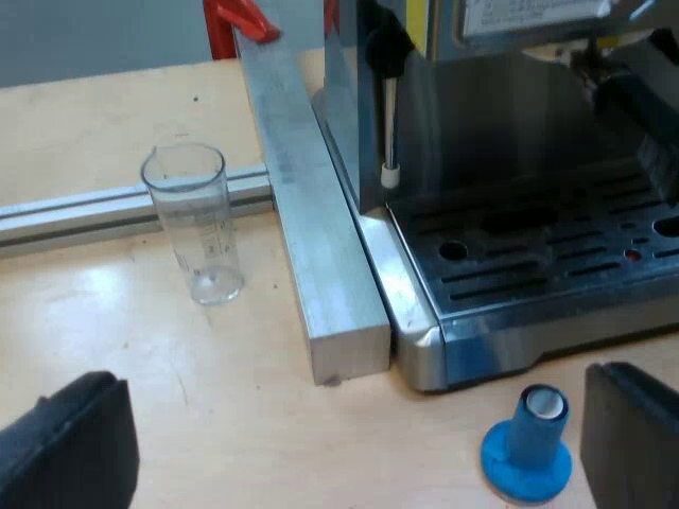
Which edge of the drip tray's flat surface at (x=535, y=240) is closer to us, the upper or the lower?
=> lower
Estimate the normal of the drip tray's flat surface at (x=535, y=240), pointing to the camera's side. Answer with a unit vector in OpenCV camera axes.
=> [-0.04, -0.71, -0.70]
